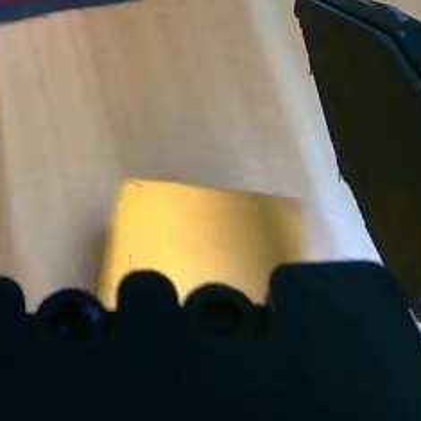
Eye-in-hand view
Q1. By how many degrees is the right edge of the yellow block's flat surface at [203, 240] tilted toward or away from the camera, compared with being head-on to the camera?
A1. 6° away from the camera.

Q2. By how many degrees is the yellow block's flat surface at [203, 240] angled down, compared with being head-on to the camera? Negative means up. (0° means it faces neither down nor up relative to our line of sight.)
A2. -18

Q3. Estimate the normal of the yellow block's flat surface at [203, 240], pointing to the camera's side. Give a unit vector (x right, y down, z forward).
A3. (0.10, -0.35, -0.93)

